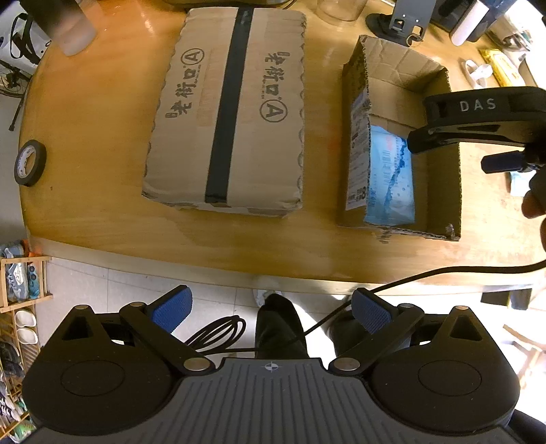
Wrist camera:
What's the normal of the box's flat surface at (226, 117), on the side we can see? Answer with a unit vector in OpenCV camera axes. [0.07, -0.07, -1.00]
